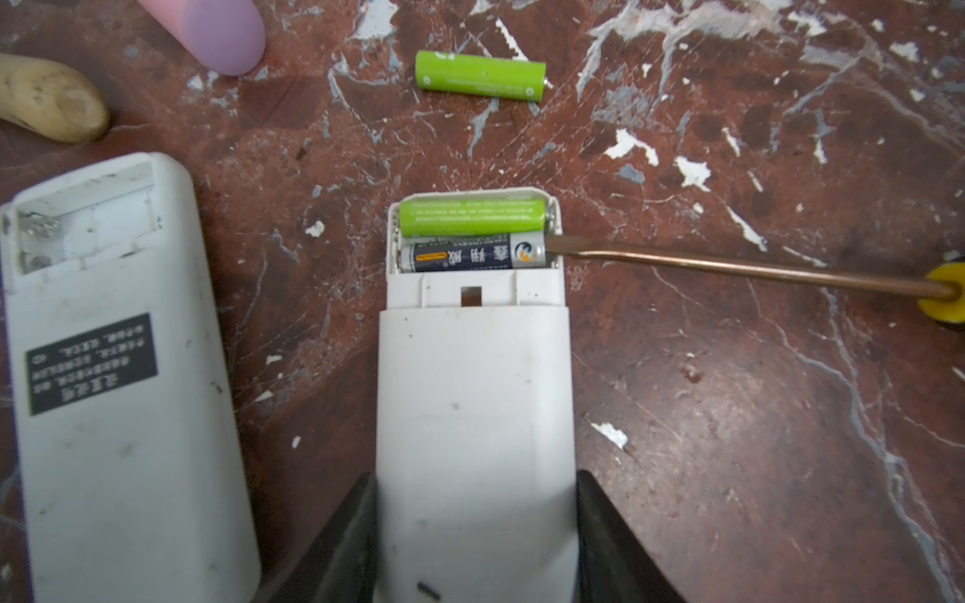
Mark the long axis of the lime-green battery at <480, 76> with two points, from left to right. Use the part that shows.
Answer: <415, 69> and <544, 84>
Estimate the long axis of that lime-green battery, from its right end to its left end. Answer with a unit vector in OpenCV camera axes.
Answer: x=-0.99, y=-0.15, z=0.05
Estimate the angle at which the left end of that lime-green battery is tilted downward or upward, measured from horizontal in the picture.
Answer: 7° up
